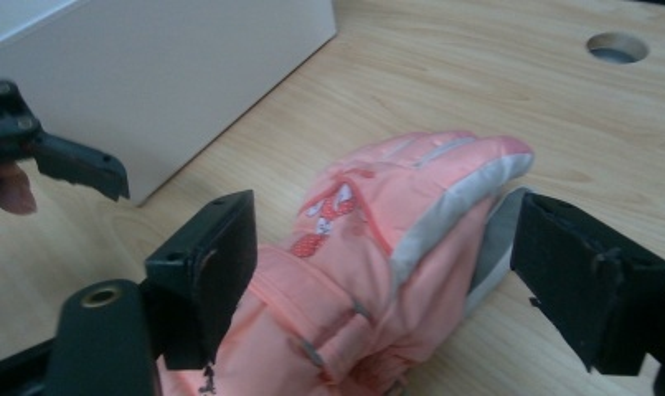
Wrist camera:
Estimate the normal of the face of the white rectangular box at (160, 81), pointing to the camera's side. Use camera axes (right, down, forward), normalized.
x=0.76, y=0.43, z=-0.48
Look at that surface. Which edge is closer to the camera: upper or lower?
The upper edge.
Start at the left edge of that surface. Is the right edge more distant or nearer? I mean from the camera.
More distant.
